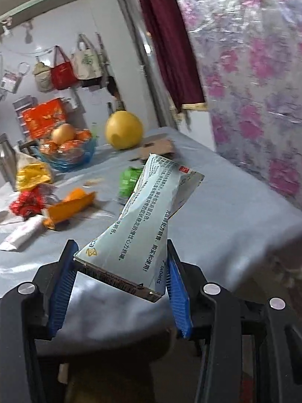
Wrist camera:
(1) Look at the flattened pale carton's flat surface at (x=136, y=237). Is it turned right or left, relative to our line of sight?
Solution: Right
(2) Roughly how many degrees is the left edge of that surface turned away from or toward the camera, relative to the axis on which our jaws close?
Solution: Toward by 4°
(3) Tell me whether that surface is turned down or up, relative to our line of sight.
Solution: Up
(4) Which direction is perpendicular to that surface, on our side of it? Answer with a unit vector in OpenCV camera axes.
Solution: x=0.18, y=-0.63, z=-0.76
